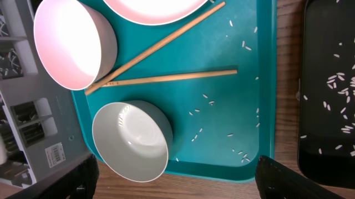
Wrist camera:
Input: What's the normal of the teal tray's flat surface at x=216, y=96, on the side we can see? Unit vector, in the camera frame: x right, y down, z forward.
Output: (-0.35, 0.28, -0.89)
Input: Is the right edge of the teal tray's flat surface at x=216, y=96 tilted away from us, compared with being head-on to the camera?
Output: No.
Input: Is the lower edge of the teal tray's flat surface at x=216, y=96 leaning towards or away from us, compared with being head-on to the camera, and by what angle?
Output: Away by 16°.
